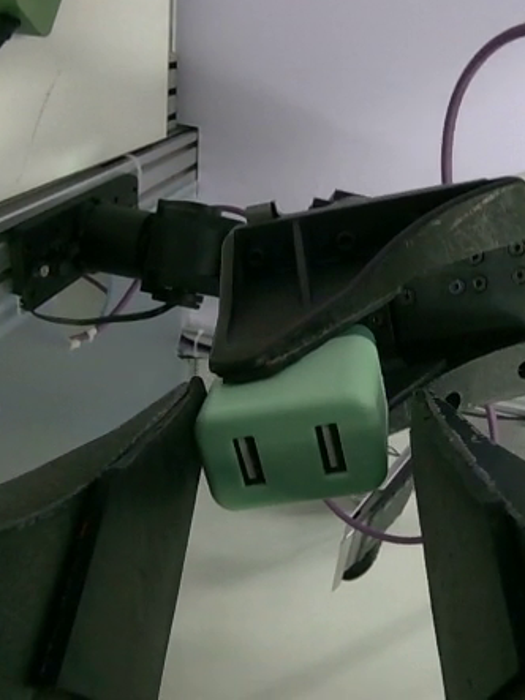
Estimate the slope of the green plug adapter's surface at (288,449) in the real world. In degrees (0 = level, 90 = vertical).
84 deg
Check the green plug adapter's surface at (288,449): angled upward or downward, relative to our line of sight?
down
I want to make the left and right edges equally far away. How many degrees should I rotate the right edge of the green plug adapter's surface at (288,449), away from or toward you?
turn it away from me by 8 deg
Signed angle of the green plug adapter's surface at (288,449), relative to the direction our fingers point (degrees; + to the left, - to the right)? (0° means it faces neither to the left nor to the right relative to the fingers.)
3
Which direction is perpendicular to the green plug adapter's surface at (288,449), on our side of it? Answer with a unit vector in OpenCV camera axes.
(-0.16, 0.34, -0.93)
